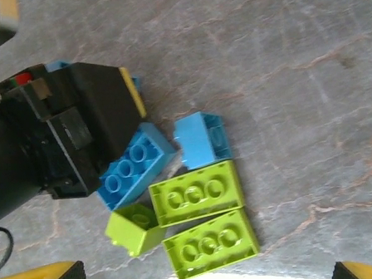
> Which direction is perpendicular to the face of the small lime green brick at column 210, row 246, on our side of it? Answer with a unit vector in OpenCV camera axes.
x=-0.44, y=0.05, z=-0.89
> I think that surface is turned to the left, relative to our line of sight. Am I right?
Yes
